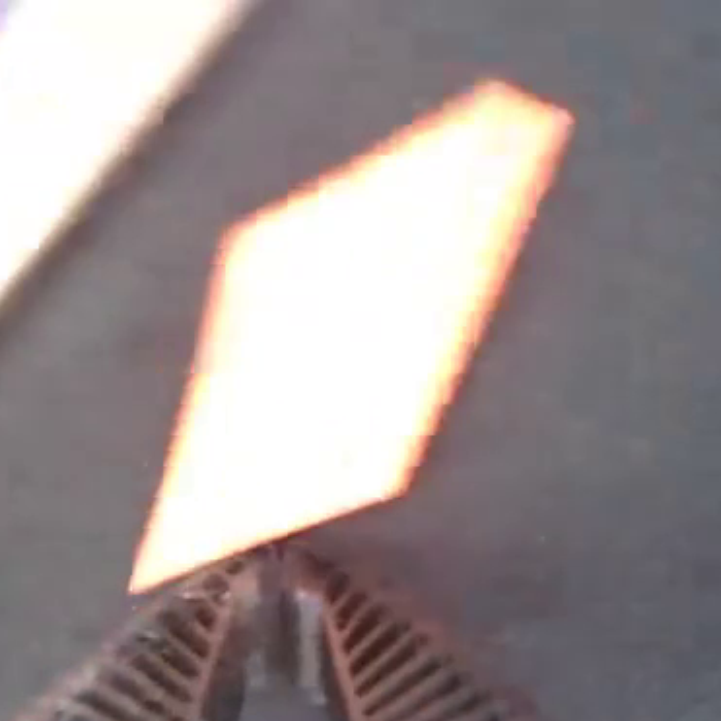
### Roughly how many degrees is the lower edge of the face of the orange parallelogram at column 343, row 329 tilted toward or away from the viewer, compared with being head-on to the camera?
14 degrees away from the viewer.

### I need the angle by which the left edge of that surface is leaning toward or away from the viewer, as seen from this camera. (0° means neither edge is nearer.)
2 degrees toward the viewer.

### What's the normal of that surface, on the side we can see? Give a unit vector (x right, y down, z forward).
x=0.06, y=0.28, z=-0.96

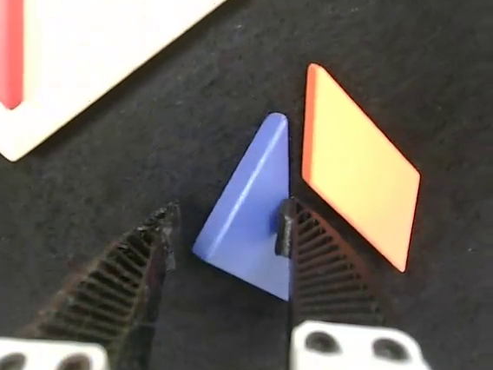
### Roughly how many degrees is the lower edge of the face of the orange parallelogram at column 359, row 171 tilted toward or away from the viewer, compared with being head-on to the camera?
19 degrees away from the viewer.

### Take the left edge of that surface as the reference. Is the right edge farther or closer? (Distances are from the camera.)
Farther.

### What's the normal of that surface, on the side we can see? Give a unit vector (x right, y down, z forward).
x=0.34, y=0.30, z=-0.89

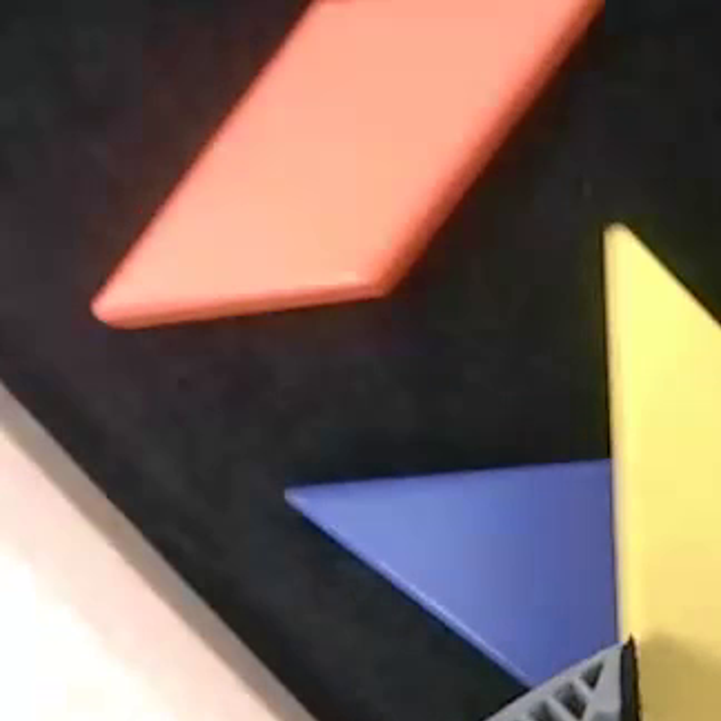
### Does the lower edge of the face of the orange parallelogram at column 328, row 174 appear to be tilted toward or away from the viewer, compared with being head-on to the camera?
Toward the viewer.

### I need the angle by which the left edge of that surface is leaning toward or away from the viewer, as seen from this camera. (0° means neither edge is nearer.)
15 degrees away from the viewer.

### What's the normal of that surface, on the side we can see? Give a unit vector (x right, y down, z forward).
x=-0.23, y=-0.08, z=-0.97

